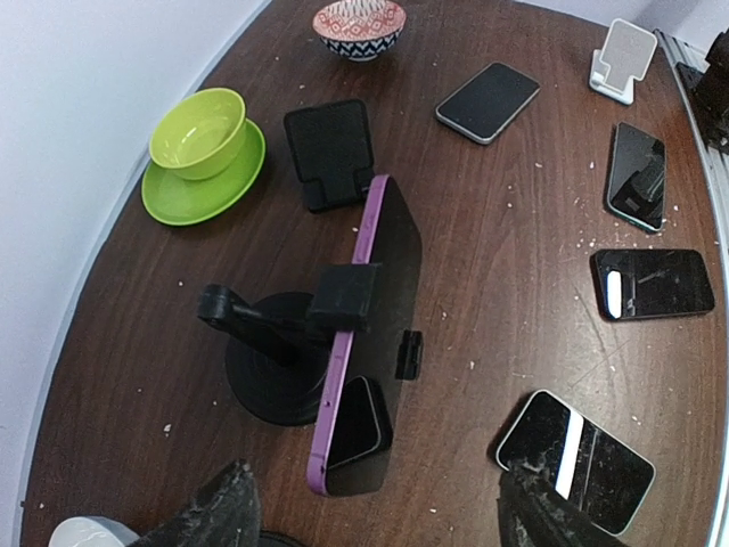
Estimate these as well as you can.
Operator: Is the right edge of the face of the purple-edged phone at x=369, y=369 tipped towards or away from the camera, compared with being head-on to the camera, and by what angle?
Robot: 67 deg away from the camera
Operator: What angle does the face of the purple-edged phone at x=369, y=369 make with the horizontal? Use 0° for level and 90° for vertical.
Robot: 72 deg
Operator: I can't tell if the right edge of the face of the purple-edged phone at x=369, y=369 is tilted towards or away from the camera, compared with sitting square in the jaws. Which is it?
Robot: away from the camera
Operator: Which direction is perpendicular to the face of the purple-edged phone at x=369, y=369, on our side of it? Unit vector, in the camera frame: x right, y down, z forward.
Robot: [0.91, 0.00, -0.42]
